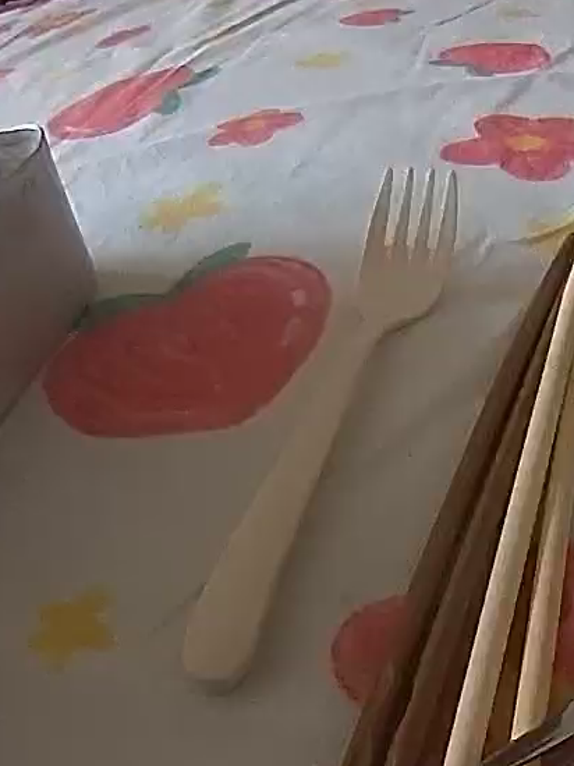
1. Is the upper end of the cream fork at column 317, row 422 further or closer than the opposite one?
Further
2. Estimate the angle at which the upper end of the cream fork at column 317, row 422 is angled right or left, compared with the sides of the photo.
Right by 26 degrees
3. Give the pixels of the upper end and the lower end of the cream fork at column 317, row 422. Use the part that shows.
column 453, row 172 and column 200, row 683
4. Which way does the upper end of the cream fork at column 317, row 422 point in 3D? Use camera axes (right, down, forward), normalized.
(0.35, -0.65, 0.67)
